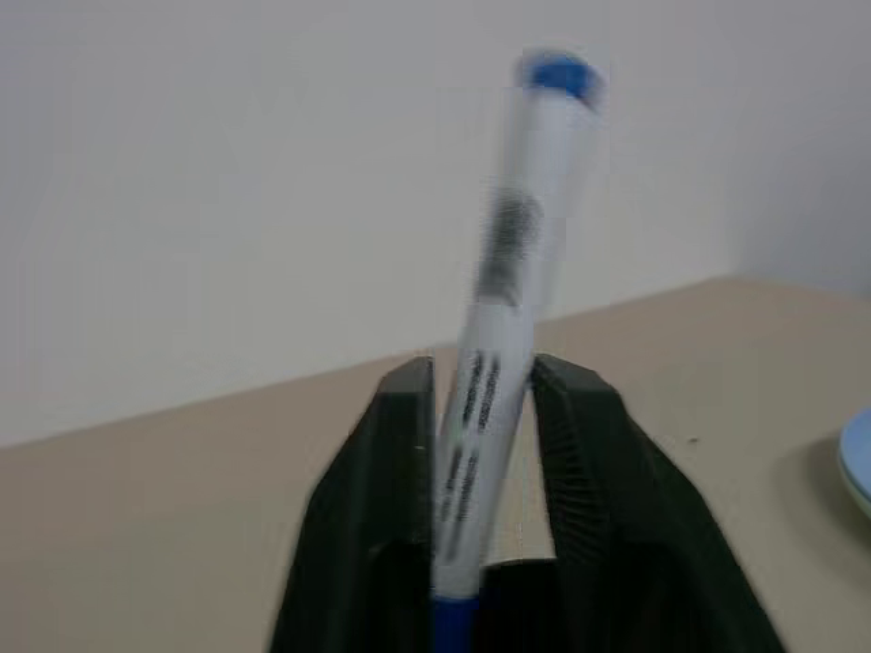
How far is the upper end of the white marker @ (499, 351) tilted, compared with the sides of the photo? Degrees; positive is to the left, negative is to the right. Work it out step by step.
Ends: upper (562, 53); lower (433, 652)
Result: -12
